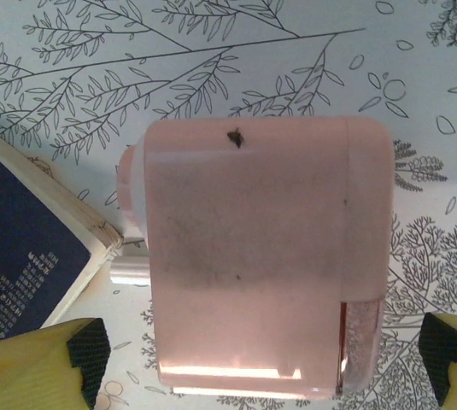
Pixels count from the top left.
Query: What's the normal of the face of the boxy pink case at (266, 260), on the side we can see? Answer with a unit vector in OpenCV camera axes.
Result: (-0.16, 0.17, -0.97)
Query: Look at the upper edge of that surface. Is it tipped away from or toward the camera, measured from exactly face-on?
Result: toward
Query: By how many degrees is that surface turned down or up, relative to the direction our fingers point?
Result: up by 16 degrees
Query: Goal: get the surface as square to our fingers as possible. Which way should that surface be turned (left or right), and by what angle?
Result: turn it right by 4 degrees
